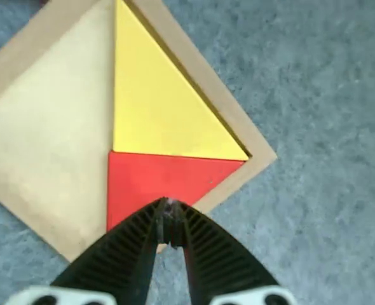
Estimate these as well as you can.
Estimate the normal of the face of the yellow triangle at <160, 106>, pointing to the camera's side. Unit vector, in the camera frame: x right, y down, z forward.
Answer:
[0.10, 0.23, -0.97]
